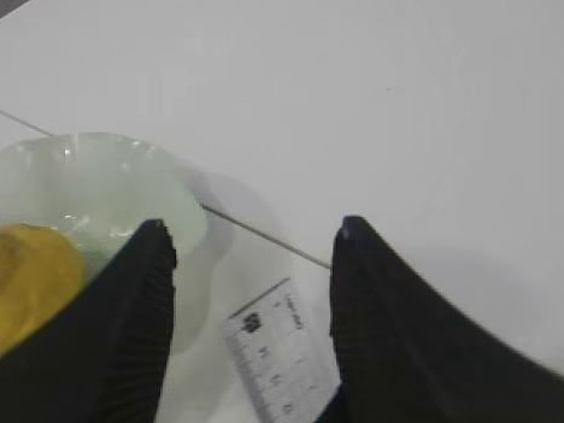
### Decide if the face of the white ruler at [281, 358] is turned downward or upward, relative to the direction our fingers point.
Upward.

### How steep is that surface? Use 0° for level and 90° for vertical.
64 degrees.

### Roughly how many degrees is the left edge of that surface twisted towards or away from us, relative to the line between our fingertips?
31 degrees towards us.

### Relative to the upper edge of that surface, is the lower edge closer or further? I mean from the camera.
Further.

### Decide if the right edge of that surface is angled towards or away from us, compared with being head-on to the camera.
Away from us.

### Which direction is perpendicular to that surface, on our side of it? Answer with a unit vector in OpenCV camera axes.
[0.57, 0.07, -0.82]

